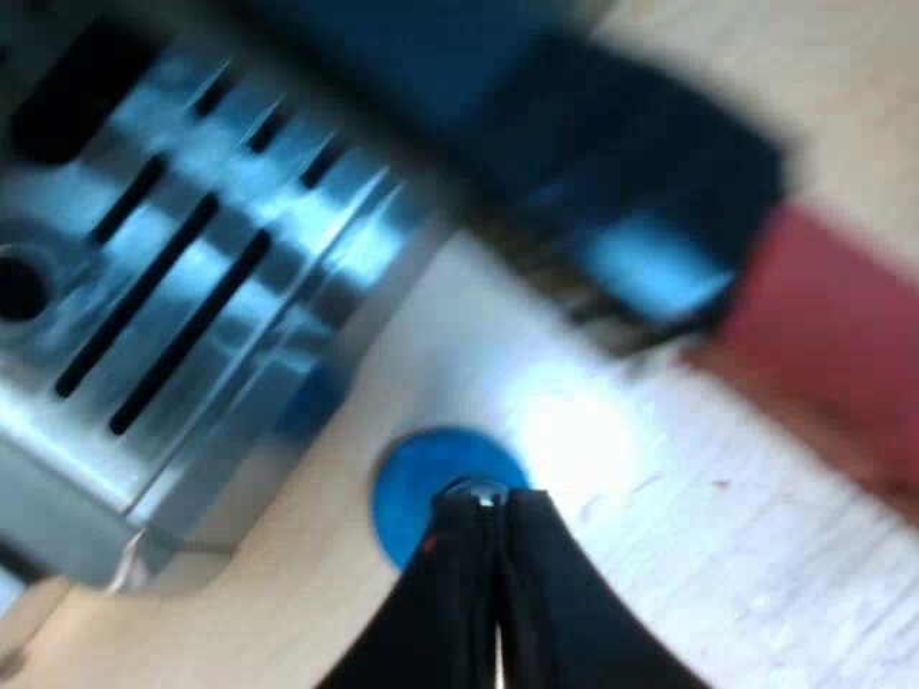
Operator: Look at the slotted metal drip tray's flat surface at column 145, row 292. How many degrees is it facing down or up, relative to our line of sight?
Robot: 10° up
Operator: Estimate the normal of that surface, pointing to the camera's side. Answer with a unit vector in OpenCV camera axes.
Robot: (0.11, -0.11, -0.99)
